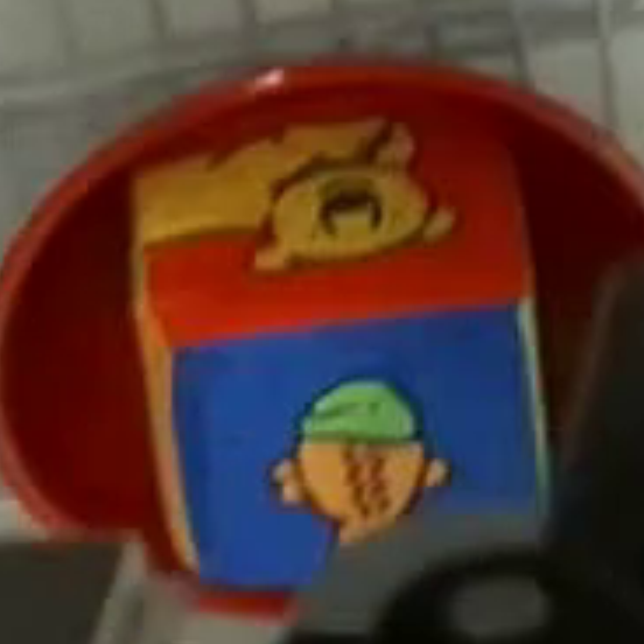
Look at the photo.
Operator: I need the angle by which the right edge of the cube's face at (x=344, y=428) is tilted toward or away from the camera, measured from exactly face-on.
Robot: 1 degree away
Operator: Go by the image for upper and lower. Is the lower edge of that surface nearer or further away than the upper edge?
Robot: further away
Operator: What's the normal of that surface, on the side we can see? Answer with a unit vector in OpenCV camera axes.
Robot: [0.00, 0.51, -0.86]
